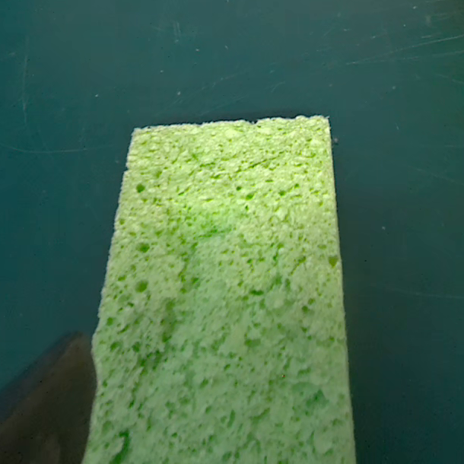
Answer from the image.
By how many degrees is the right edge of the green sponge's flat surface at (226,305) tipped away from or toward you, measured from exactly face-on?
12° toward
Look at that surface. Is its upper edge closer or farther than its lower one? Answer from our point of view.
farther
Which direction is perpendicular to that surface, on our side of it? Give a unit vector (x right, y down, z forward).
[-0.19, -0.35, -0.92]
